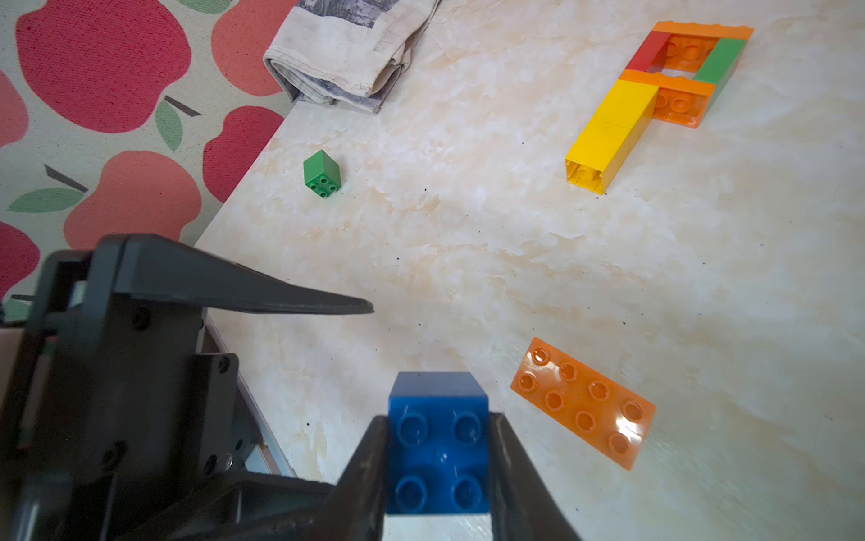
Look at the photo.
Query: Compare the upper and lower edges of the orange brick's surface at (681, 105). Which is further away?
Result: Lower.
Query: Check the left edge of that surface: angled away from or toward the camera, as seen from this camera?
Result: Away.
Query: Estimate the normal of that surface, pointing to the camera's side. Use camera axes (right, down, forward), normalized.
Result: (-0.57, 0.82, -0.03)
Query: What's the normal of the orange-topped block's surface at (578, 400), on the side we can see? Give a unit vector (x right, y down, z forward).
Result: (-0.42, -0.36, -0.83)
